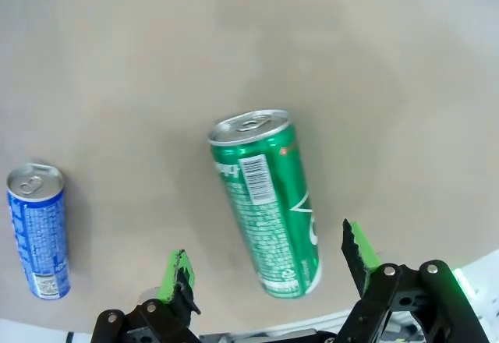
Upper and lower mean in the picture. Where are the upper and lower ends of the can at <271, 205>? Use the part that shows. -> <246, 113> and <296, 297>
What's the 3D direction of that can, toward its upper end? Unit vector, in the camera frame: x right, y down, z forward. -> [-0.26, -0.87, -0.41]
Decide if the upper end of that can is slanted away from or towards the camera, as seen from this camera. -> Towards.
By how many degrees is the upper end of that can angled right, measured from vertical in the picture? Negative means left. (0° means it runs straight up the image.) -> -15
